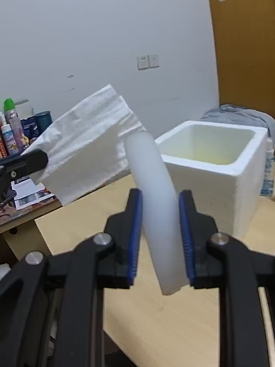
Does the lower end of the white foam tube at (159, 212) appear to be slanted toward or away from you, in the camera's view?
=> toward
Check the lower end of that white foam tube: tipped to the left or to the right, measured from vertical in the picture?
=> right
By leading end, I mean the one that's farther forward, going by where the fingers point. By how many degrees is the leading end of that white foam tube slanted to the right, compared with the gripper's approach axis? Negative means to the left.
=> -13
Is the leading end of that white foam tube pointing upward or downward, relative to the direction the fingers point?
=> up
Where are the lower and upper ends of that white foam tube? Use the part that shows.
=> (177, 292) and (142, 131)
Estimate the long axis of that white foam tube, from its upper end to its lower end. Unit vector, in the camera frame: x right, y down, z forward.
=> [0.14, 0.85, -0.51]
